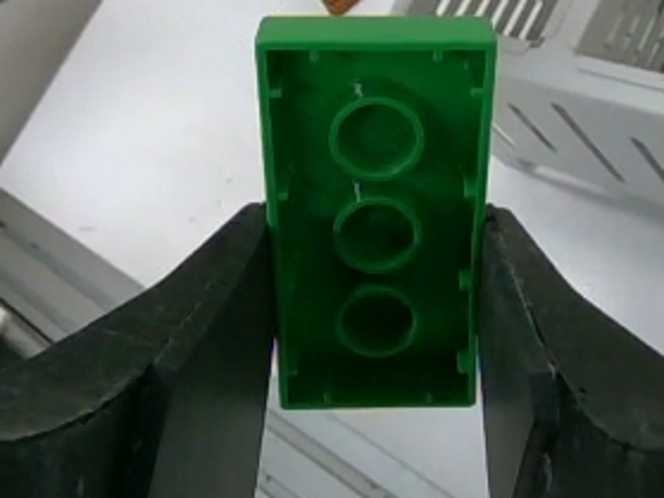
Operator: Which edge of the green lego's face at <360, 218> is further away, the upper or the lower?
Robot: Lower.
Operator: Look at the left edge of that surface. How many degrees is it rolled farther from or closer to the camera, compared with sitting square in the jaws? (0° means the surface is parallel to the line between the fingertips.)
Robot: Closer by 4°.
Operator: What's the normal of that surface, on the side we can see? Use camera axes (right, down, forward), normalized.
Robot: [-0.02, 0.53, -0.85]
